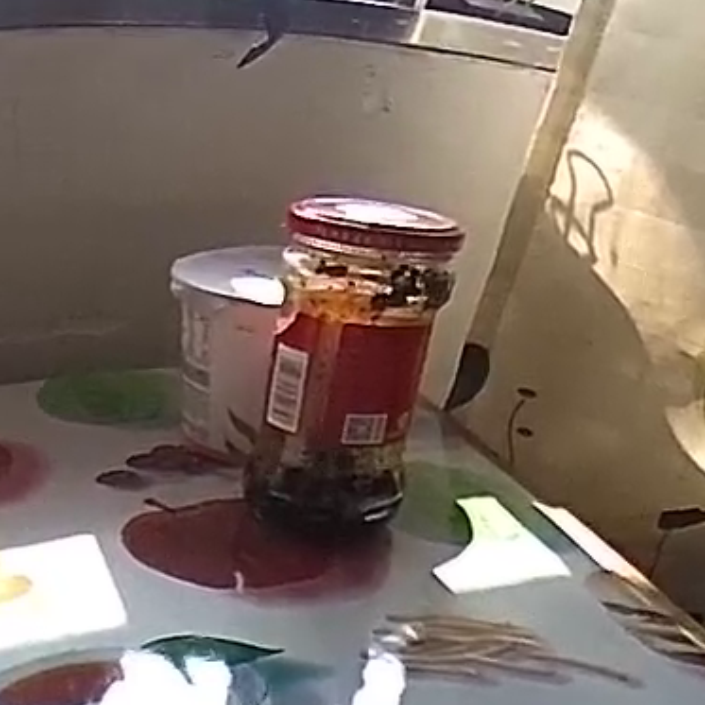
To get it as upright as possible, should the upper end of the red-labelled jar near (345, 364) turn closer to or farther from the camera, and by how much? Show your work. Ends: upper (384, 200); lower (311, 532)
Axis, lower to upper (right, down, forward): (0.18, -0.95, -0.27)
Up: (0.16, -0.94, -0.29)
Result: Turn it 2 deg closer to the camera.
